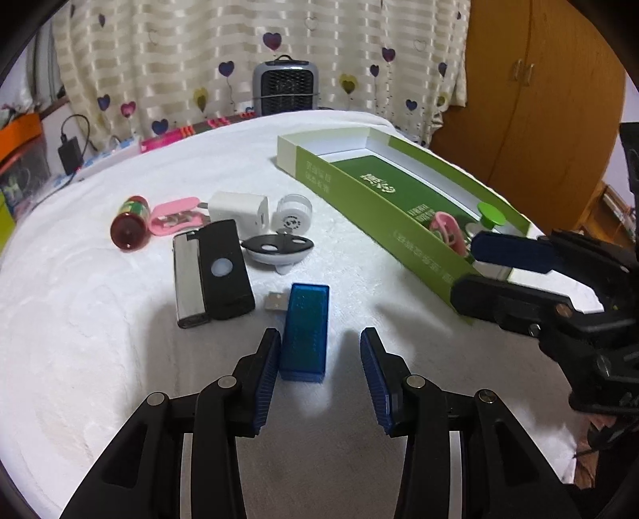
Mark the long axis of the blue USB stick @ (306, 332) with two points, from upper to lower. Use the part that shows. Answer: (310, 284) and (301, 381)
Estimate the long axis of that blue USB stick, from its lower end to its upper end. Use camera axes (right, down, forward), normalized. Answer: x=0.06, y=-0.74, z=0.67
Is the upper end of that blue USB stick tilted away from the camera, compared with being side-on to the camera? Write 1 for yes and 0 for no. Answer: 1
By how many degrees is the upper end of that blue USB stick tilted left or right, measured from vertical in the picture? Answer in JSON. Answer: {"direction": "right", "degrees": 5}
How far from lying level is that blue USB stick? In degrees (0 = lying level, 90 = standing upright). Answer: 0 degrees
